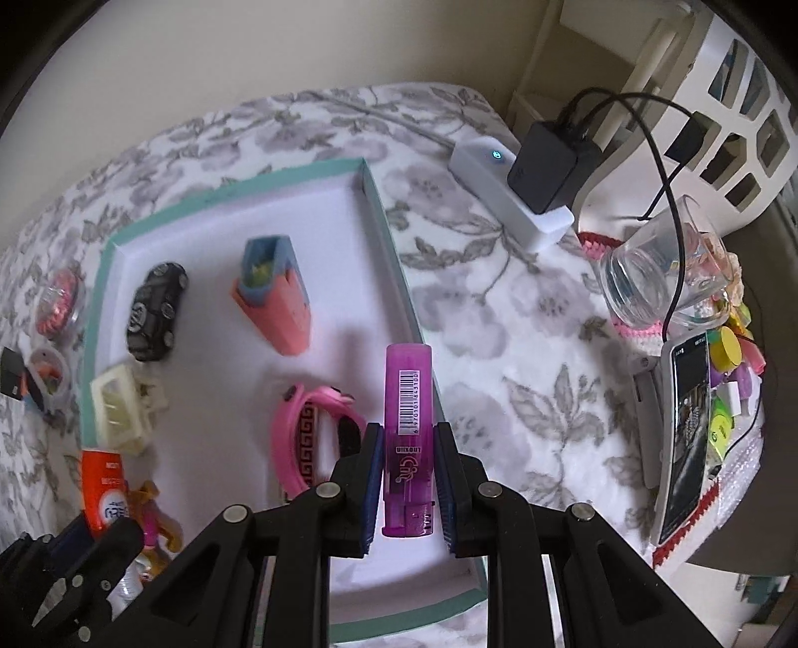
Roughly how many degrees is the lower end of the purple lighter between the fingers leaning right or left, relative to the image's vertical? 1° left
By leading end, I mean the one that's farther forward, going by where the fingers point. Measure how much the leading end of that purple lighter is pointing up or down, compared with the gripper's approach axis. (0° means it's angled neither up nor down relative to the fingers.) 58° up
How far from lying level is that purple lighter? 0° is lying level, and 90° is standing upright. 2°
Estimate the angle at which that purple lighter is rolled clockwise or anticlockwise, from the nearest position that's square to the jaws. 1° clockwise
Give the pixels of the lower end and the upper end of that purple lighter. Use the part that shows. column 407, row 537 and column 409, row 343
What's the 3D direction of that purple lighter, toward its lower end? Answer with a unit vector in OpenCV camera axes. [-0.02, 0.93, -0.37]
